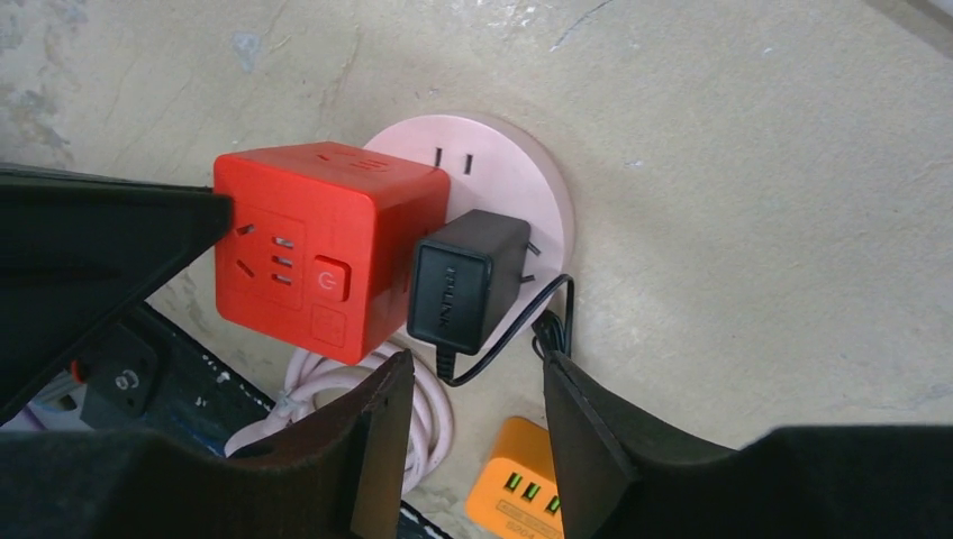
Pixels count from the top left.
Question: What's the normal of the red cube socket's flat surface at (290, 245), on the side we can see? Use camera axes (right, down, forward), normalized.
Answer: (-0.31, 0.27, -0.91)

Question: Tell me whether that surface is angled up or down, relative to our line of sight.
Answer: Down

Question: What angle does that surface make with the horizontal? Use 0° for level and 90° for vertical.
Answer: 2 degrees

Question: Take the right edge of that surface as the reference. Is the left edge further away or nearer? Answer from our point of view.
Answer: Further away

